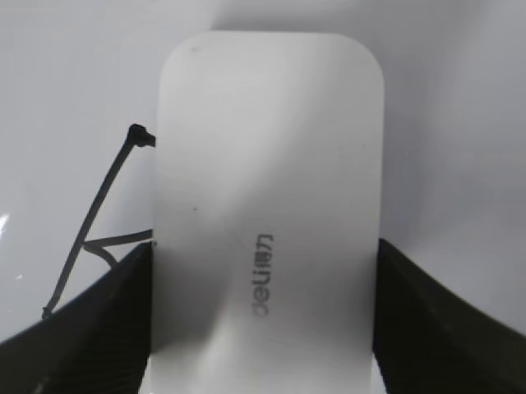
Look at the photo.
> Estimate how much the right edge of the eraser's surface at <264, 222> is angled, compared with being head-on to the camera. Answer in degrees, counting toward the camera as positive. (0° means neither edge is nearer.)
1
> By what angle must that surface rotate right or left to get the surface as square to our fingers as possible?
Turn it 3 degrees right
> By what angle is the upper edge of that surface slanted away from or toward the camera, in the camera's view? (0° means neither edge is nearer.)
6 degrees toward
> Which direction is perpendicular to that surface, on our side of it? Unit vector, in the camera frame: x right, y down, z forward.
x=-0.02, y=0.04, z=-1.00
